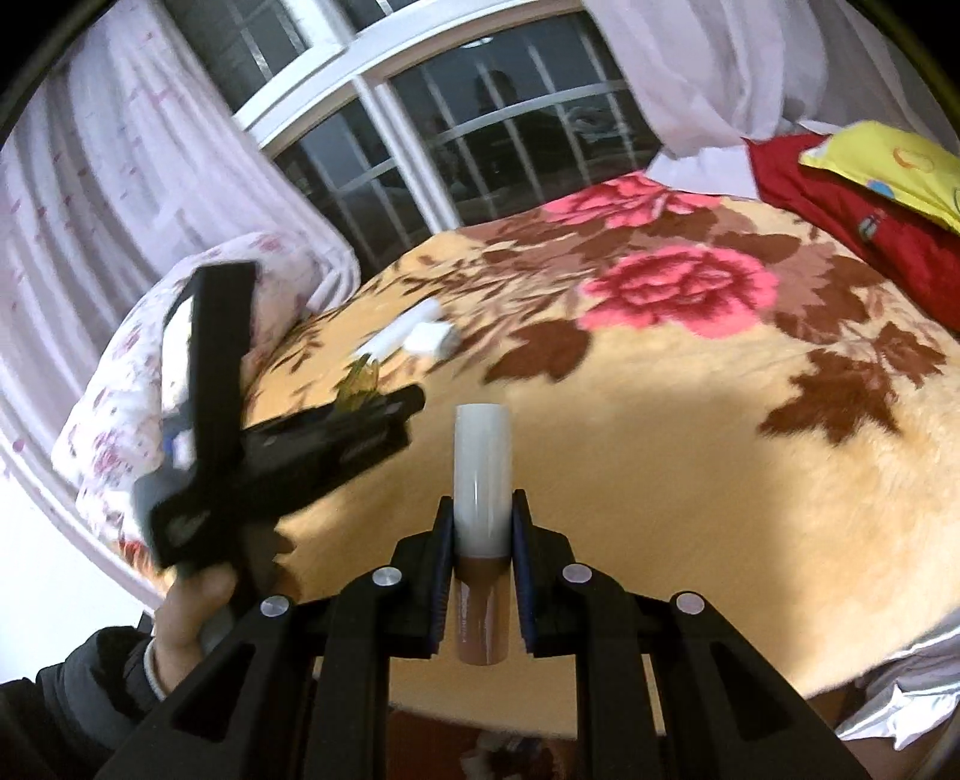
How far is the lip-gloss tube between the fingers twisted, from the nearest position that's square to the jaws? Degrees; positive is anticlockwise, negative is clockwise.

1

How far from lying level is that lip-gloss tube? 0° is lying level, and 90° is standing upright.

44°

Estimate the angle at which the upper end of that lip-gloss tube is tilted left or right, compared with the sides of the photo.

1° left

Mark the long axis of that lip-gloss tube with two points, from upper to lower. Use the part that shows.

column 481, row 404 and column 485, row 665

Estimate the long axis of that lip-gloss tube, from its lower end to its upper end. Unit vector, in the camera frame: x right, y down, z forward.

x=-0.01, y=-1.00, z=0.00

